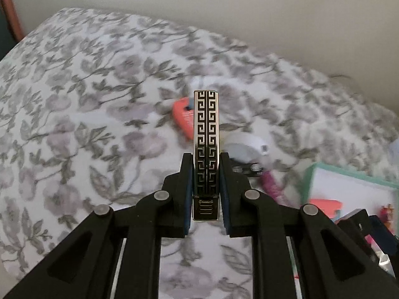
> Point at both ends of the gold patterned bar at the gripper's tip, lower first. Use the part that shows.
206,220 and 205,90
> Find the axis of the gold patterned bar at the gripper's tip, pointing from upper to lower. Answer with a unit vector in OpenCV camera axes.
[0.00, 1.00, -0.09]
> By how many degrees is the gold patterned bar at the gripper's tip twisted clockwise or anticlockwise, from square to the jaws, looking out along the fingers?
0°
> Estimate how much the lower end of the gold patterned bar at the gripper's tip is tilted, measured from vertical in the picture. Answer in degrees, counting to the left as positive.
0
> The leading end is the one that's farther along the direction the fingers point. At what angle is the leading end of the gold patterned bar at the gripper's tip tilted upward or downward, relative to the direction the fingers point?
up by 58°
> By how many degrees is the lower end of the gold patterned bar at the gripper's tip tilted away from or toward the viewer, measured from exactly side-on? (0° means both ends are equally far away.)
toward by 4°
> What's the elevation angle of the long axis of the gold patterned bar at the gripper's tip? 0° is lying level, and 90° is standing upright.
18°
